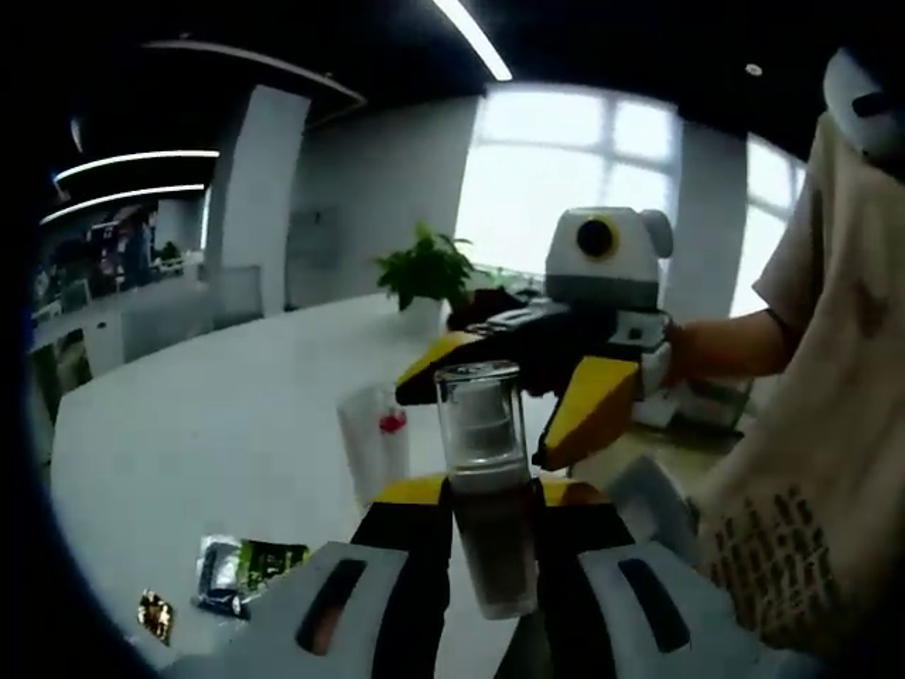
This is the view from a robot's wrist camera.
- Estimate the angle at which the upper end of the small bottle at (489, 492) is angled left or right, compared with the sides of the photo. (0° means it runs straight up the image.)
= 9° left
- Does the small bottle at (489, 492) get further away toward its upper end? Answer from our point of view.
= no
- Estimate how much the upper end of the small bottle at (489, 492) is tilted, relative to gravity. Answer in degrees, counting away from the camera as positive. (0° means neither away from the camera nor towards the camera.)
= 8
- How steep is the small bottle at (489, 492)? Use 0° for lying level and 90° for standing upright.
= 70°
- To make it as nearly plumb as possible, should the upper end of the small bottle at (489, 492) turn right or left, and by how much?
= turn it 18° right
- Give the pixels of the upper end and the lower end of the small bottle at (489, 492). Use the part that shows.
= (471, 363) and (509, 617)
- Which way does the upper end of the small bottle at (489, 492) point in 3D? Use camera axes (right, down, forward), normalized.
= (-0.14, -0.99, -0.08)
